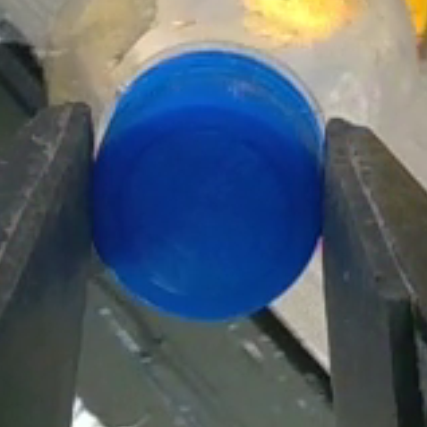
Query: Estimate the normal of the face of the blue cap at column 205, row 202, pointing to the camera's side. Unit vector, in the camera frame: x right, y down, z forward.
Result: [-0.03, 0.38, -0.92]
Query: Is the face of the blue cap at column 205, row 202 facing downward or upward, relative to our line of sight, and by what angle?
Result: 22 degrees downward
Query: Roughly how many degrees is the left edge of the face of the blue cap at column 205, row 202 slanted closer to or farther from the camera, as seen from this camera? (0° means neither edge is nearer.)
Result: 2 degrees farther from the camera
